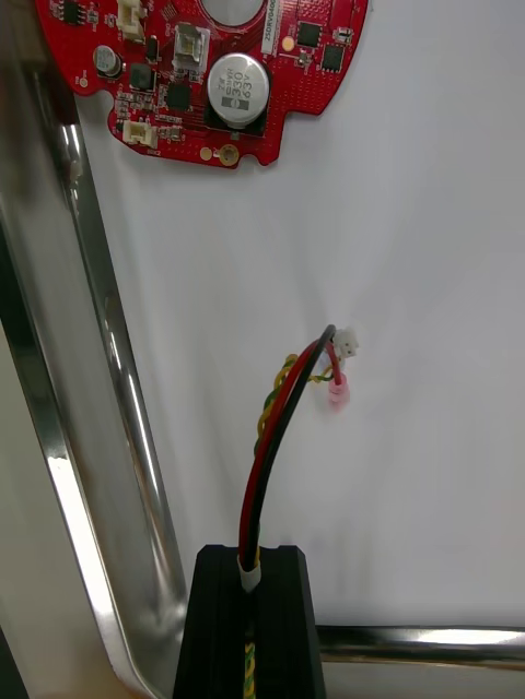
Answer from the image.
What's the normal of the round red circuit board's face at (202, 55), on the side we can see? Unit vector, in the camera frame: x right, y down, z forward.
(0.03, 0.34, -0.94)

